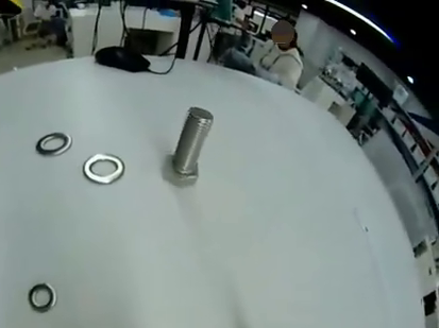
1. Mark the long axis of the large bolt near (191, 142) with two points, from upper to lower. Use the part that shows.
(201, 108) and (180, 177)
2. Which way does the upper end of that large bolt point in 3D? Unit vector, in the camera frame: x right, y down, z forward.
(0.37, -0.73, -0.57)
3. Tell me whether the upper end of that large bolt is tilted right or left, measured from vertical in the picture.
Right.
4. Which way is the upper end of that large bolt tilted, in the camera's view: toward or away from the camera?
Toward the camera.
